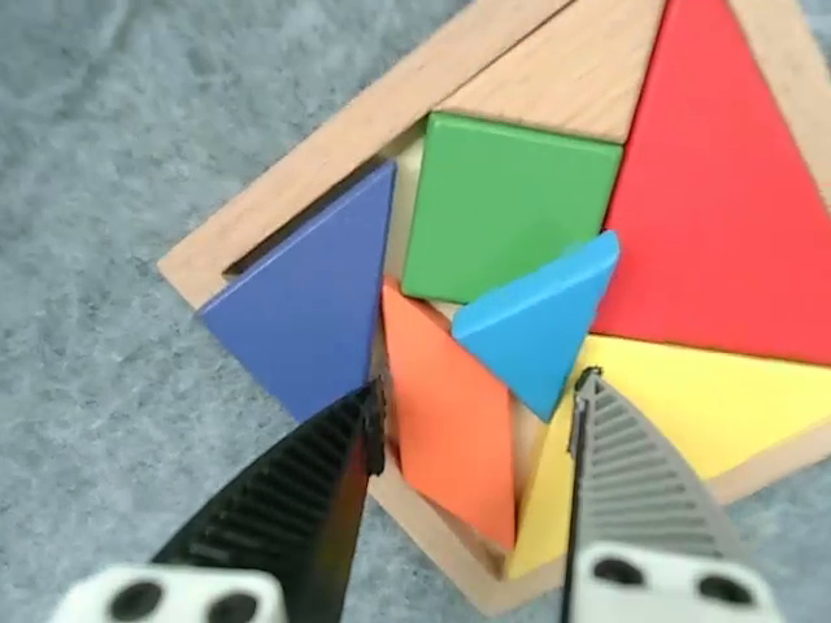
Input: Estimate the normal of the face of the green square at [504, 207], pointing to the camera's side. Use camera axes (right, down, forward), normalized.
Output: [-0.06, 0.37, -0.93]
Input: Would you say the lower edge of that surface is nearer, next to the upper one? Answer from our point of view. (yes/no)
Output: No
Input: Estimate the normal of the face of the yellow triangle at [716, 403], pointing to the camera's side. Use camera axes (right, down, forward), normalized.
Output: [-0.04, 0.39, -0.92]
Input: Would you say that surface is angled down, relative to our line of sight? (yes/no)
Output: Yes
